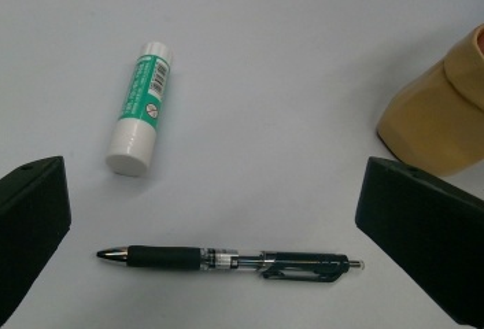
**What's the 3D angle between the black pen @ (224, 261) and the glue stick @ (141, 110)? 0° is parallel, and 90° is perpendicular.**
85 degrees

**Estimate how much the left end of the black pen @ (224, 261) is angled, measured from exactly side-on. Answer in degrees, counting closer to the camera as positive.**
17

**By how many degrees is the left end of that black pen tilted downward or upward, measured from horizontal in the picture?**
4 degrees up

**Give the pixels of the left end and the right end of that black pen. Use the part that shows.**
(96, 252) and (364, 269)

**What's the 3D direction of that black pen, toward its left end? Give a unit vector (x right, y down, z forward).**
[-0.95, -0.11, -0.28]

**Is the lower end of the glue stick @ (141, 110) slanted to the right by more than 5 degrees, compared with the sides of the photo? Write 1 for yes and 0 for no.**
0

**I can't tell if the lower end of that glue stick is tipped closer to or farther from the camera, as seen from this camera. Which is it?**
Closer

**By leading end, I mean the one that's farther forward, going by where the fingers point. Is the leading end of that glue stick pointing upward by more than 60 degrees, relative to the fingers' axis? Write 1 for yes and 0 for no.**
0

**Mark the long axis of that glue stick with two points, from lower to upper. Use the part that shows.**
(124, 175) and (159, 43)

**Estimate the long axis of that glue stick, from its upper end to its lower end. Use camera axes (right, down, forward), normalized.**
[-0.05, 0.87, -0.49]

